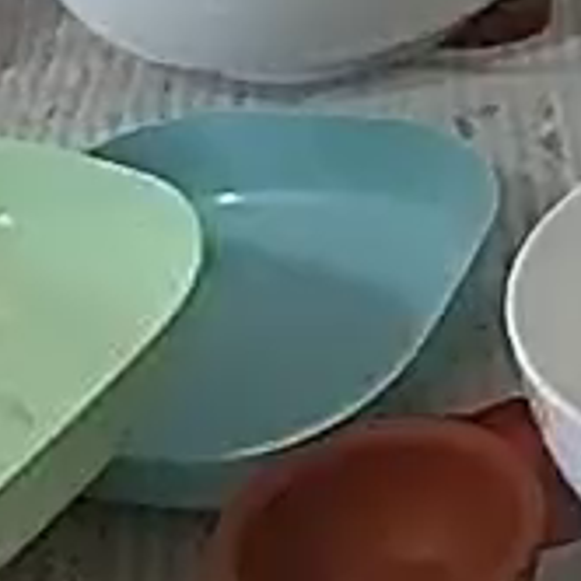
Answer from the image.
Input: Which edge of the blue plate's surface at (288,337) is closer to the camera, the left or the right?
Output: right
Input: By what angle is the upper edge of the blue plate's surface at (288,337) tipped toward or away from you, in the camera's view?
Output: away by 54 degrees
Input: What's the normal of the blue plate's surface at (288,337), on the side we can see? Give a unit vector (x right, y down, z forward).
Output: [-0.25, -0.79, -0.56]
